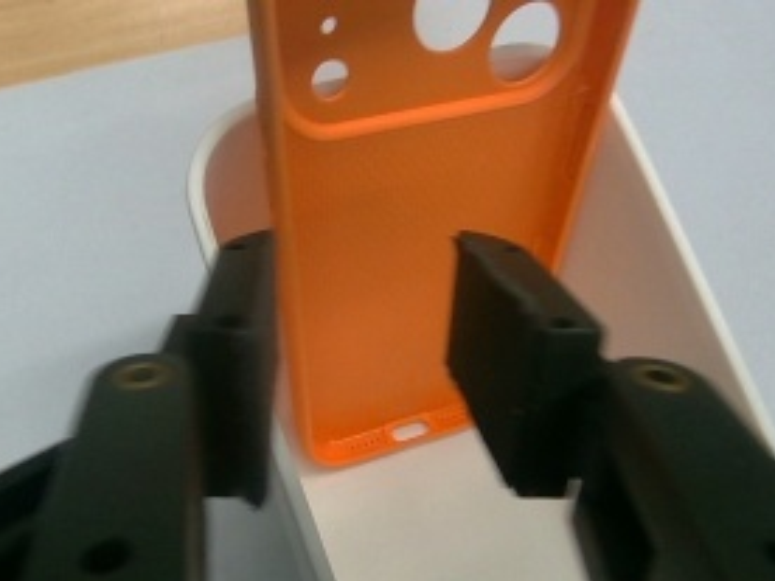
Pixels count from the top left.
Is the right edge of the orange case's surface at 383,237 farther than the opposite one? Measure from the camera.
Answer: yes
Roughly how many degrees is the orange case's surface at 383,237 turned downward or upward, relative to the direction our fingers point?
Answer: 26 deg downward
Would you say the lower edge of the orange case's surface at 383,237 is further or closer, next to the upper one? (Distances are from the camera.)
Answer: further
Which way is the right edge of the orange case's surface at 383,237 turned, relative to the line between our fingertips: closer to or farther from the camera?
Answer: farther from the camera
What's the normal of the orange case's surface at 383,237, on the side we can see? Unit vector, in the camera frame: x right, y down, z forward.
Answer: x=0.34, y=0.61, z=-0.71
